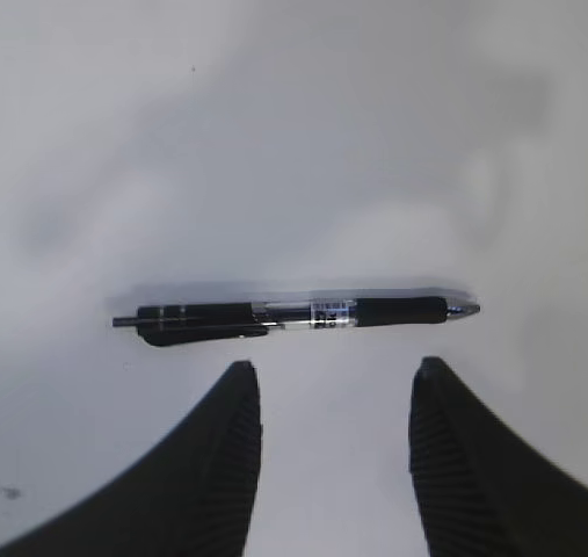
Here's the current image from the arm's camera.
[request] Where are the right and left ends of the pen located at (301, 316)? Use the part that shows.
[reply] (479, 307) and (113, 327)
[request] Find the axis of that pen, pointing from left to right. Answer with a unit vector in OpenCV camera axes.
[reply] x=0.99, y=-0.04, z=0.11
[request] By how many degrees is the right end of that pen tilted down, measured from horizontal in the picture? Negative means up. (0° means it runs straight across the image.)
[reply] -3
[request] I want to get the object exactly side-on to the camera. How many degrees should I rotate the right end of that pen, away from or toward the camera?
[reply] turn it 8 deg toward the camera
